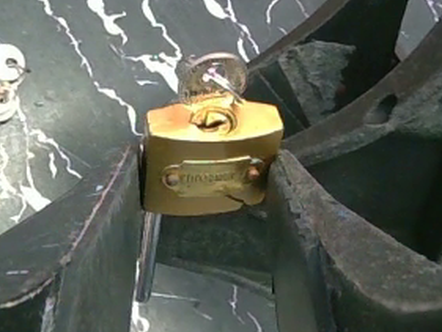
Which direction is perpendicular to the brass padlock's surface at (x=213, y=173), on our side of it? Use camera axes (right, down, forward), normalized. (0.18, 0.64, -0.74)
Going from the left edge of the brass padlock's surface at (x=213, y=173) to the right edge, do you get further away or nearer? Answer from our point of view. Further away.
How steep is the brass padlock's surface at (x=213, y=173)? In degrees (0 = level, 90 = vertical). 55 degrees.
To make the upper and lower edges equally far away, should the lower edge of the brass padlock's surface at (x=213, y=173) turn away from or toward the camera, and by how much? Turn it 41 degrees toward the camera.
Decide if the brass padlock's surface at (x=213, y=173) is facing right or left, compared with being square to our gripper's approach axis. Right.
